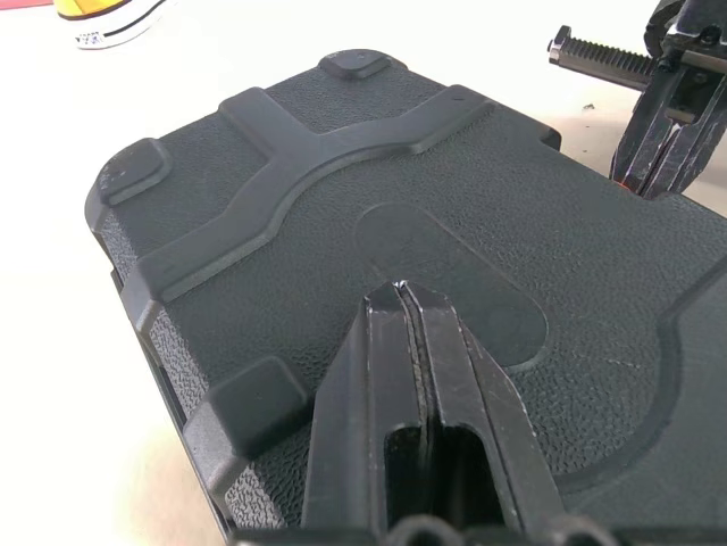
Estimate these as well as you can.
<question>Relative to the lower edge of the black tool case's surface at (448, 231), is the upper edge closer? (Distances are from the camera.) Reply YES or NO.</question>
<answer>NO</answer>
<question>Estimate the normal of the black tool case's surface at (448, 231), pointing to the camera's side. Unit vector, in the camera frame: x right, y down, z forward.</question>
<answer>[-0.07, -0.63, -0.78]</answer>
